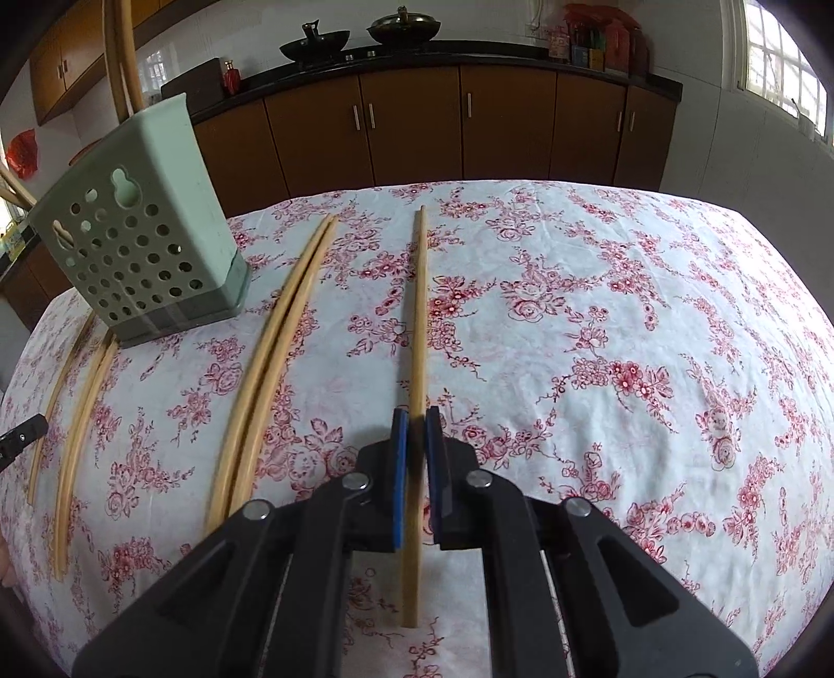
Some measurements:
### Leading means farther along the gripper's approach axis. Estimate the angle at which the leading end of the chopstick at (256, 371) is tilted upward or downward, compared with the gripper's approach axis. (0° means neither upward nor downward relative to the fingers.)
37 degrees upward

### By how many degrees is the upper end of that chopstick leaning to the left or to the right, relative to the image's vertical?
20 degrees to the right

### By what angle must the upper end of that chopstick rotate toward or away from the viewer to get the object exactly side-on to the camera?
turn it 36 degrees toward the viewer

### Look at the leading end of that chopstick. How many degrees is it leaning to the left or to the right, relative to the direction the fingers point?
4 degrees to the right

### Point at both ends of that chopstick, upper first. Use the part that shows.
(328, 213) and (211, 535)

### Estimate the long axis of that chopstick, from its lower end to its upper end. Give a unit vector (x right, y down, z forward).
[0.06, -0.78, 0.63]

